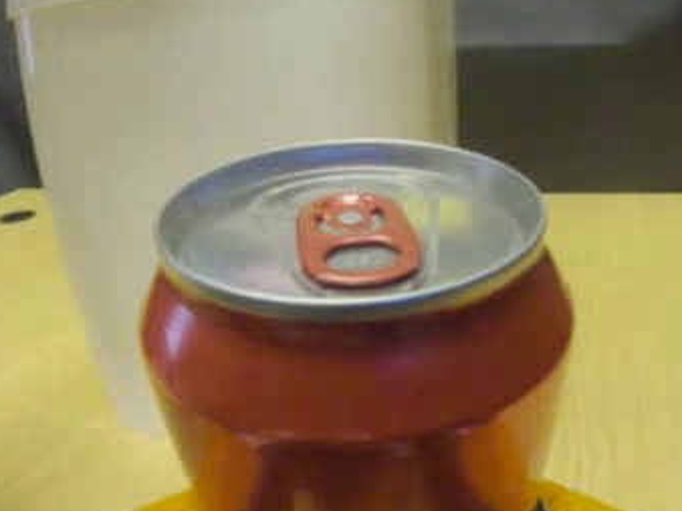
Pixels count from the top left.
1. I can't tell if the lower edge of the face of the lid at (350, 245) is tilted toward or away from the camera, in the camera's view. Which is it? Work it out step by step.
Normal (right, down, forward): [-0.07, -0.81, -0.58]
Result: toward
